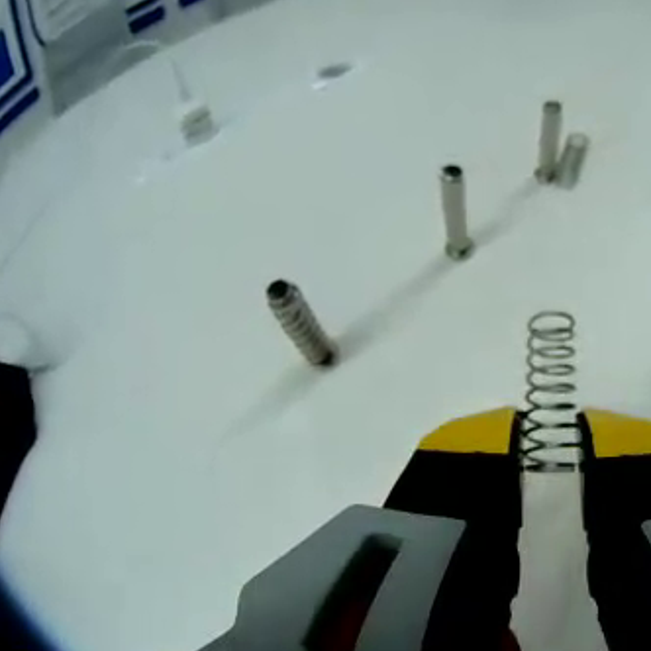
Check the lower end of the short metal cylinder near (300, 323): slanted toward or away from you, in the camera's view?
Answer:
away from me
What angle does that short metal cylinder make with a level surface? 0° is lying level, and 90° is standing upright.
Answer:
88°
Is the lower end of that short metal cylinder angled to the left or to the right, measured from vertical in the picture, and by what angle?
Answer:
to the right by 35°
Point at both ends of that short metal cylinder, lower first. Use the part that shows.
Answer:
(329, 364) and (272, 281)
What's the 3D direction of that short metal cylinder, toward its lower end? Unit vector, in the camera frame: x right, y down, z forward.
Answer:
[0.34, 0.54, 0.77]
